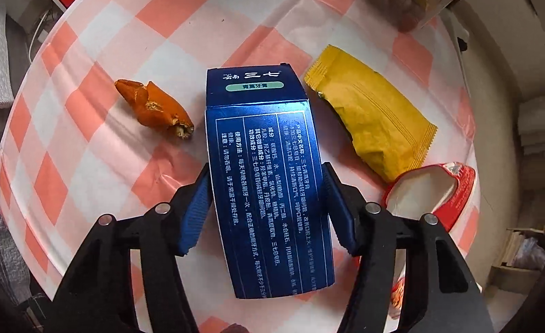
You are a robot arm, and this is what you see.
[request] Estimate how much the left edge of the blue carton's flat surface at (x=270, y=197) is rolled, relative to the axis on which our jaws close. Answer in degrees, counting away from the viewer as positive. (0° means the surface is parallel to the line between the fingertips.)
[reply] -6
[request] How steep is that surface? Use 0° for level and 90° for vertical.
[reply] 4°
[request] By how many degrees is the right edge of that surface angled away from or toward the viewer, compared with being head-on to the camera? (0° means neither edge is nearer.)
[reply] Away by 8°
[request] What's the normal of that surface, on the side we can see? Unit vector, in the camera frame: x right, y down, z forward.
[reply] (0.14, -0.04, -0.99)
